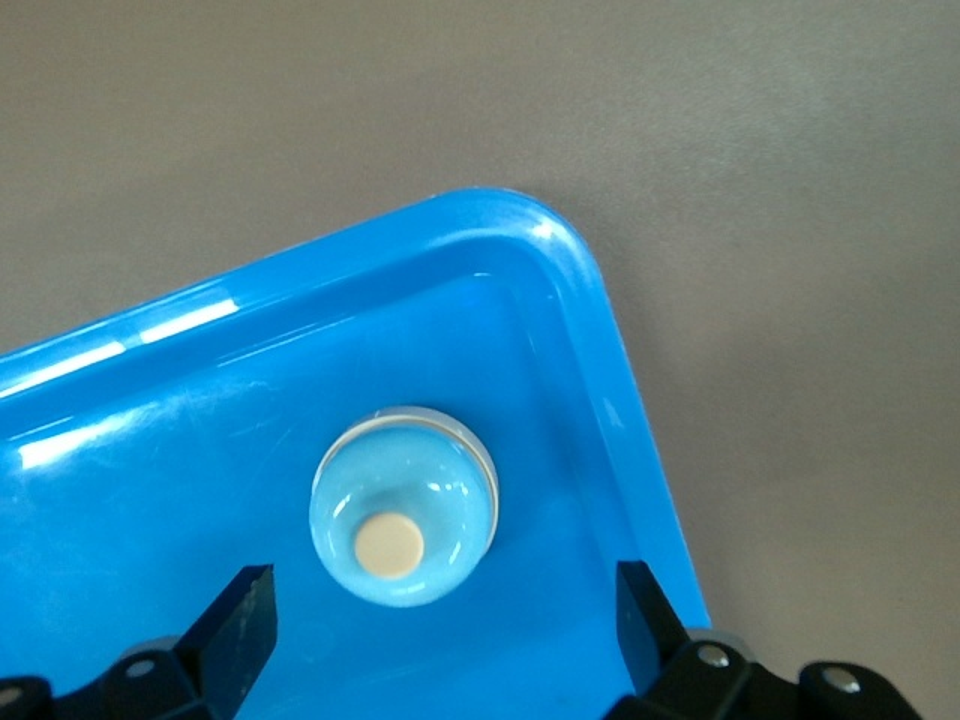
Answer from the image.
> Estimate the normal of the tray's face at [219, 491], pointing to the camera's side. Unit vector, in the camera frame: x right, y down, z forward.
x=-0.02, y=0.12, z=-0.99
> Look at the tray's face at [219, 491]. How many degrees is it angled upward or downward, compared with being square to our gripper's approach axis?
down by 1°
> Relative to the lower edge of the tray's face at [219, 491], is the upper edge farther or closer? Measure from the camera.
closer
